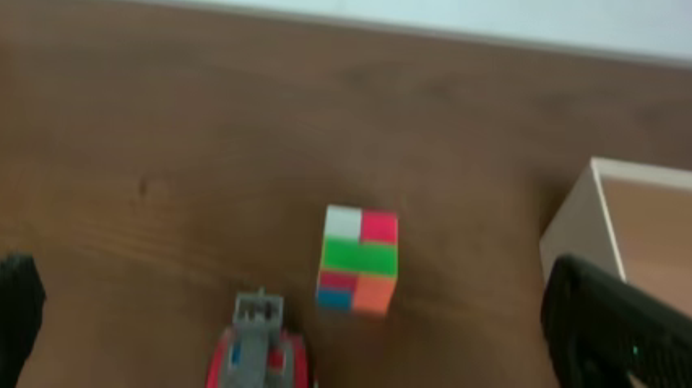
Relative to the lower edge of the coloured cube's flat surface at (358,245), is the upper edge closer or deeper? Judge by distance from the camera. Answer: Deeper
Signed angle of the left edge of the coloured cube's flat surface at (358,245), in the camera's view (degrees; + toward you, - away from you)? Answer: 7
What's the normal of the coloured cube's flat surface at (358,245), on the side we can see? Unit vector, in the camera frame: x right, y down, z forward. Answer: [0.08, -0.58, -0.81]
